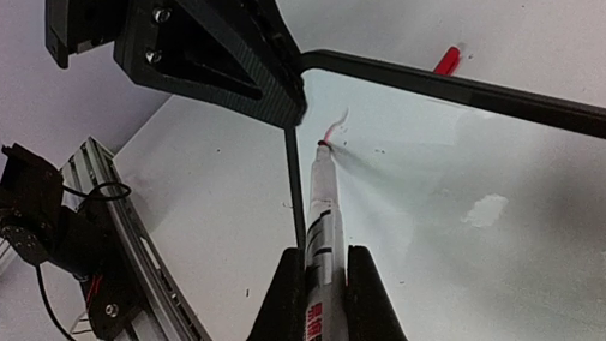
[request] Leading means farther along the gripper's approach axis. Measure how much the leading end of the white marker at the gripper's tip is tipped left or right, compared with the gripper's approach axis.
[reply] left by 1°
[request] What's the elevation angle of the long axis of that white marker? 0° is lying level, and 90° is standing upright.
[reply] 21°
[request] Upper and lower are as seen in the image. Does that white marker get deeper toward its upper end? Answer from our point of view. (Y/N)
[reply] Y
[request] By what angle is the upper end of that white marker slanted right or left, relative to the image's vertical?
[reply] left by 1°
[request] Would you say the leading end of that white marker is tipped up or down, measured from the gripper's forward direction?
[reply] down
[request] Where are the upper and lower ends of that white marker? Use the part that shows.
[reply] [324, 142] and [326, 340]
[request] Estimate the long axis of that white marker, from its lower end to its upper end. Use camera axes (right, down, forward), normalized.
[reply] (0.04, -0.57, 0.82)
